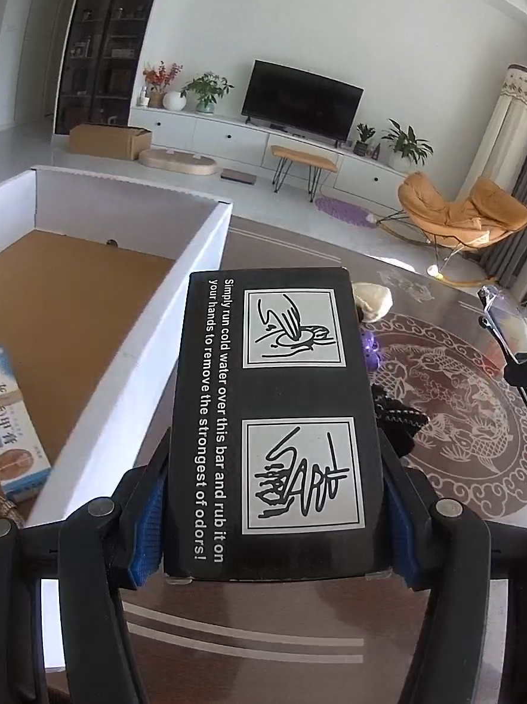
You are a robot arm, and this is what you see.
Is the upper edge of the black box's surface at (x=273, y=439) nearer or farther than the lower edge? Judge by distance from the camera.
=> Farther.
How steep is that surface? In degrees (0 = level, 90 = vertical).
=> 22°.
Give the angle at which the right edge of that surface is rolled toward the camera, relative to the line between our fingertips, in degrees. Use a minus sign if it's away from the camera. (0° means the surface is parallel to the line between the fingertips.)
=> 1
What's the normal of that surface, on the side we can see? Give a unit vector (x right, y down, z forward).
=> [-0.02, -0.53, -0.85]
